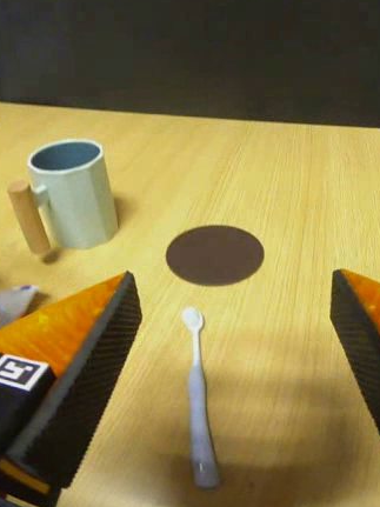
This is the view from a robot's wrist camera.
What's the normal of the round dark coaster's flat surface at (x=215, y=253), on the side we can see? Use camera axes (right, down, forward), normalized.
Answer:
(-0.09, -0.69, -0.72)
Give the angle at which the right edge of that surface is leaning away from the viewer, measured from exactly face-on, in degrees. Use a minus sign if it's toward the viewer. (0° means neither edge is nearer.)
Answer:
-4
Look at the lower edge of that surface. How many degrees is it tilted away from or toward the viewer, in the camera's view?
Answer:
Toward the viewer by 44°.
